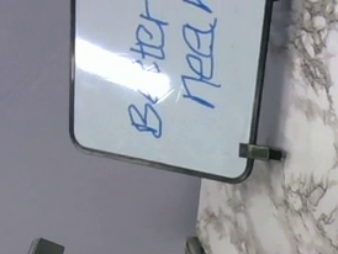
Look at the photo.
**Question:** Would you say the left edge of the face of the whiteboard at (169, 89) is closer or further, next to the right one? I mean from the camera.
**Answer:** further

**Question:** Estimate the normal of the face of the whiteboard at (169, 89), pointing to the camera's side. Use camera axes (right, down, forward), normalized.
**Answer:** (-0.59, -0.06, -0.81)

